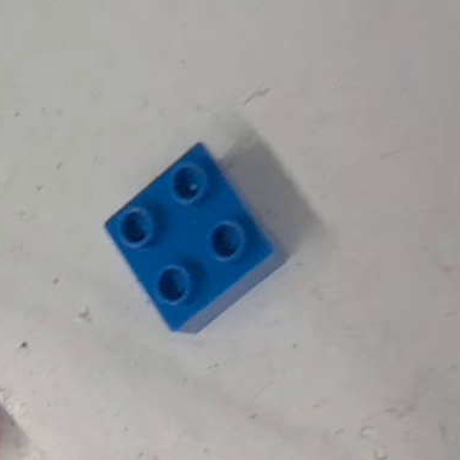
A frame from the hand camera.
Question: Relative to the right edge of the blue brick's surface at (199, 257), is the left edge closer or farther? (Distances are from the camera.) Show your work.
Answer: Normal (right, down, forward): [-0.23, -0.16, -0.96]
Result: farther

